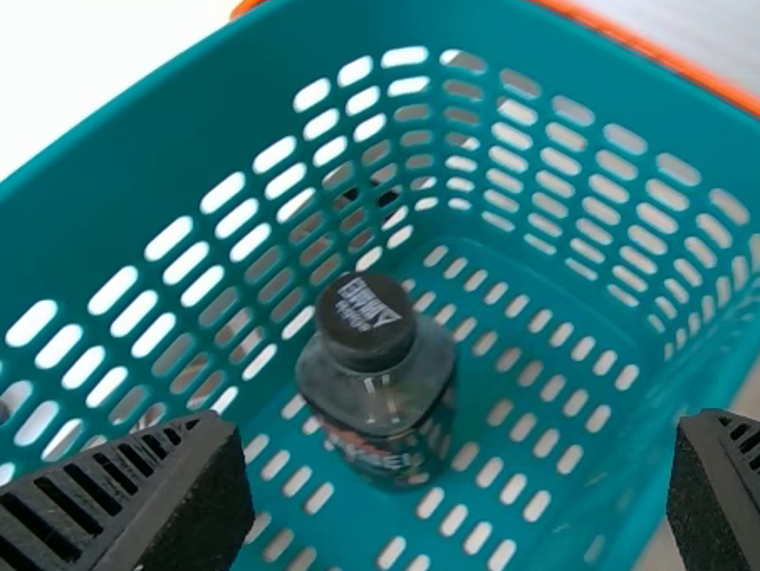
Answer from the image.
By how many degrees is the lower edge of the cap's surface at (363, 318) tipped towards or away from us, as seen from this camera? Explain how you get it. Normal (right, down, forward): (-0.10, -0.54, -0.83)
Result: 30° towards
